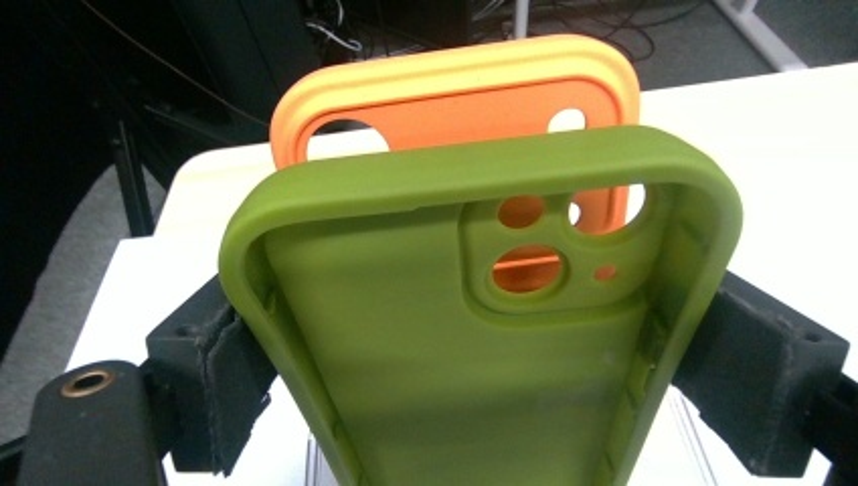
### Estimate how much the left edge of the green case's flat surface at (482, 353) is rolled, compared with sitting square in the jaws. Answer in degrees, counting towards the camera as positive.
2

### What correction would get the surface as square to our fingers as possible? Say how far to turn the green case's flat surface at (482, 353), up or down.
Turn it 16 degrees up

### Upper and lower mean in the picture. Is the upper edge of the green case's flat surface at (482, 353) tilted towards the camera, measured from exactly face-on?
Yes

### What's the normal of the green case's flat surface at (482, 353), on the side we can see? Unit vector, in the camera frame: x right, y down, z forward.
(0.04, 0.57, -0.82)

